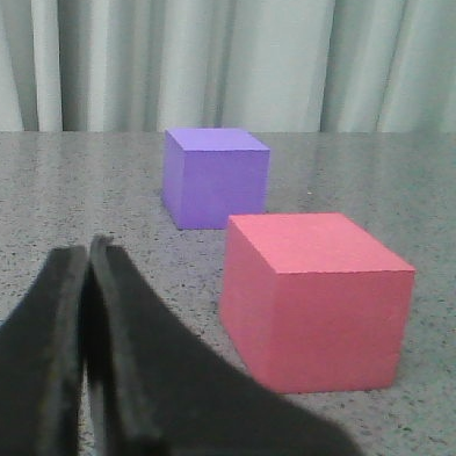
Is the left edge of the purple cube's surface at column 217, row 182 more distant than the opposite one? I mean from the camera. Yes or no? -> no
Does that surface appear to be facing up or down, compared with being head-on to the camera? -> down
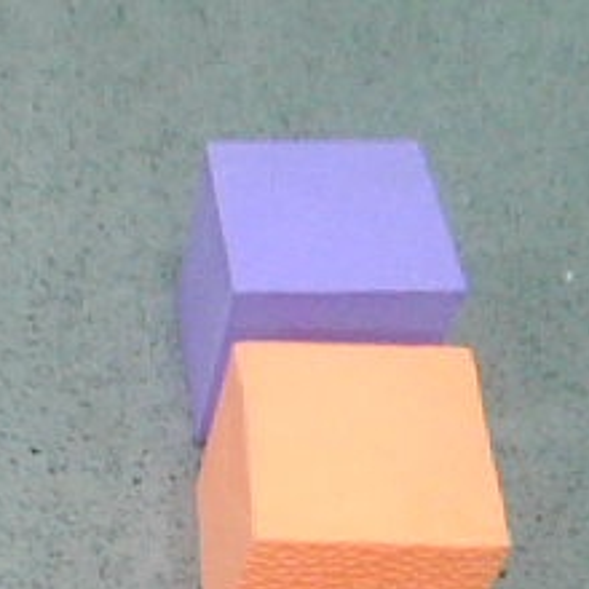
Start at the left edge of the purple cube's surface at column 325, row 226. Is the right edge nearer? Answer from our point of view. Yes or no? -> no
